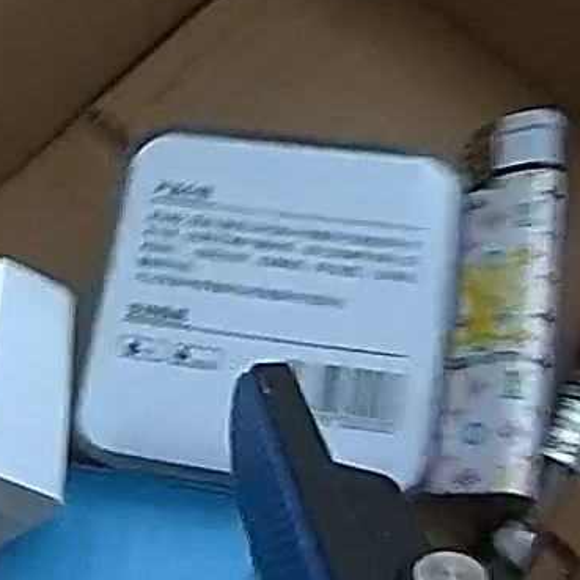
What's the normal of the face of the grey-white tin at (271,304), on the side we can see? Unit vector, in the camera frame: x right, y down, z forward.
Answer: (-0.06, -0.29, -0.95)
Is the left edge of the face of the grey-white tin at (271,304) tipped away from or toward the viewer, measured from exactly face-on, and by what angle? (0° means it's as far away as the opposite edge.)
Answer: Away from the viewer by 5 deg.
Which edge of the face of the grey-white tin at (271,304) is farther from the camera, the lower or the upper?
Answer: The upper edge.
